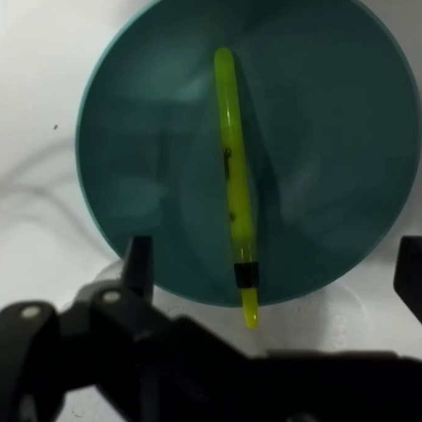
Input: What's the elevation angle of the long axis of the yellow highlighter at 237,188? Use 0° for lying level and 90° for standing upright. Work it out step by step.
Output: Ends: lower 252,328; upper 223,47
Axis, upper to lower (right, down, forward): [0.11, 0.99, 0.12]
Up: [0.13, 0.36, -0.92]
Result: 15°.
